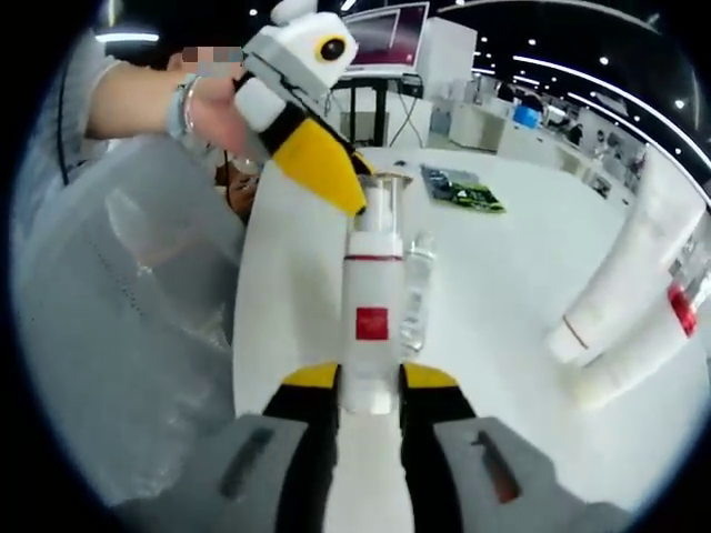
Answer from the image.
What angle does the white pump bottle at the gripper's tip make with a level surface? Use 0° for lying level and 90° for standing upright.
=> 40 degrees
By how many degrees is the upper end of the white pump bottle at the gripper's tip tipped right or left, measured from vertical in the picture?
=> right by 4 degrees
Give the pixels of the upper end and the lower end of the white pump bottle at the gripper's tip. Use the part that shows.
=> (x=380, y=174) and (x=366, y=413)
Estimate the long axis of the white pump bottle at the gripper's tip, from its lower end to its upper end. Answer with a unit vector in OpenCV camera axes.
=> x=0.06, y=-1.00, z=0.06
